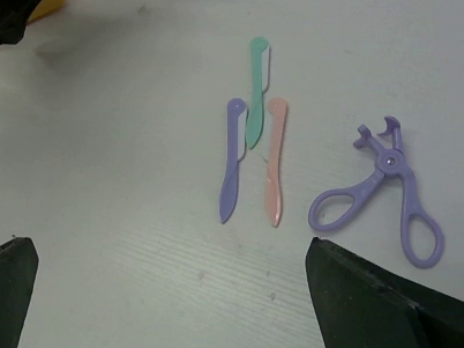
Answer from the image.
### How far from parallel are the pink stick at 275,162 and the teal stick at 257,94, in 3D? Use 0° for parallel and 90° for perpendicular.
2°

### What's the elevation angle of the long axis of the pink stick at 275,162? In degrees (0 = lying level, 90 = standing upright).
1°

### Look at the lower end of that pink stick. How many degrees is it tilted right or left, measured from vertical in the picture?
4° left

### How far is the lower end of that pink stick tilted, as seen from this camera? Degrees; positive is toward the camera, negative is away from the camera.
24

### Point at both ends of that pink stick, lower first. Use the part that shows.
270,225 and 279,98

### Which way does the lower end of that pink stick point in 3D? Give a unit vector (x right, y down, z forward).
(-0.10, 0.92, -0.37)

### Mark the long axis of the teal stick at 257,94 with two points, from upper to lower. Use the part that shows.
262,37 and 252,148

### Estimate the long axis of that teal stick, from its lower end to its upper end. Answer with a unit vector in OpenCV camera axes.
(0.10, -0.91, 0.41)

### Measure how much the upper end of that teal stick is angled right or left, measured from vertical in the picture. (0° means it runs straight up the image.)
5° right

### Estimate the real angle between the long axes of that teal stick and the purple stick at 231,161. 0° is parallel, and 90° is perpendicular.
3°

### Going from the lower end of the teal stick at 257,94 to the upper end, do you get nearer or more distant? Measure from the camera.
more distant

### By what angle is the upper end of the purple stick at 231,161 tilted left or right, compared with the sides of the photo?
3° right

